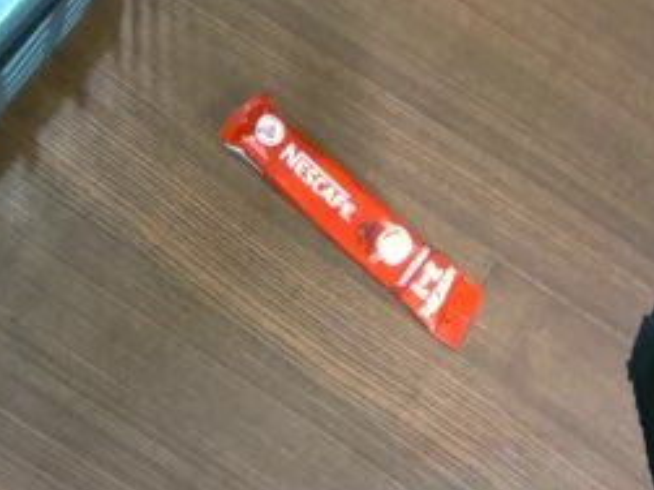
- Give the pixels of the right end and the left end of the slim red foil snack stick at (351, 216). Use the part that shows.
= (476, 325) and (235, 115)
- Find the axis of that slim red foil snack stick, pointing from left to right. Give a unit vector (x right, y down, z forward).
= [0.74, 0.64, 0.20]
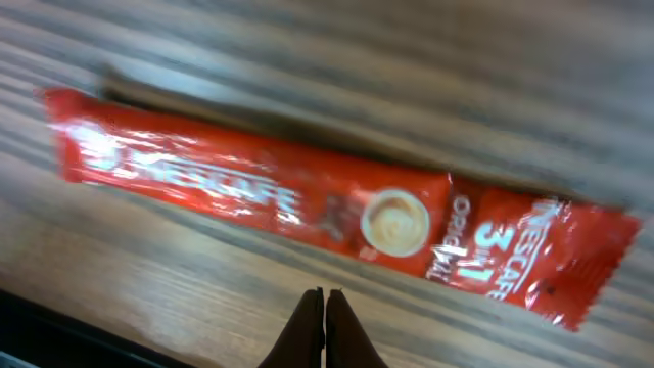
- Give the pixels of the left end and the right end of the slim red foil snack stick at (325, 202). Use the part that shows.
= (34, 125) and (628, 282)
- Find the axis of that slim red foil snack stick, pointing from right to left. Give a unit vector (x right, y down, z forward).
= [-0.96, -0.25, 0.10]
